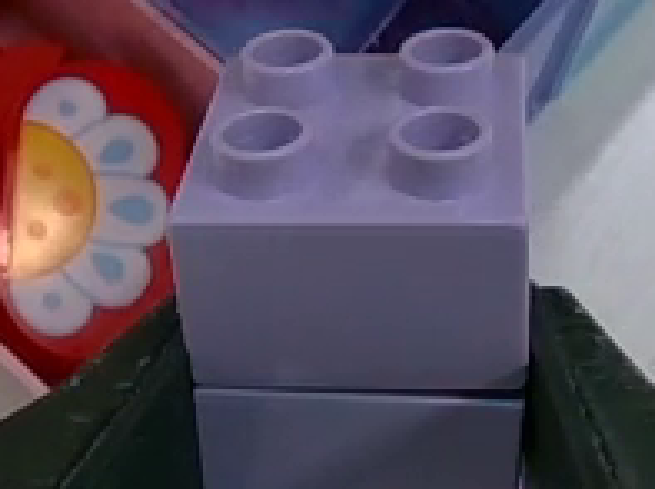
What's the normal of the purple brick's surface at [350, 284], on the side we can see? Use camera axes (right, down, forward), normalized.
x=-0.10, y=0.58, z=-0.81
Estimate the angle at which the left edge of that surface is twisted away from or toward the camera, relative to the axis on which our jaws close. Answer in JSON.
{"direction": "away", "degrees": 3}
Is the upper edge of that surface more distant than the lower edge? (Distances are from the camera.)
no
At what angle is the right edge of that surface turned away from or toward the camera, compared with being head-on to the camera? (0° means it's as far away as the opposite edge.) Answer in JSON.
{"direction": "toward", "degrees": 6}
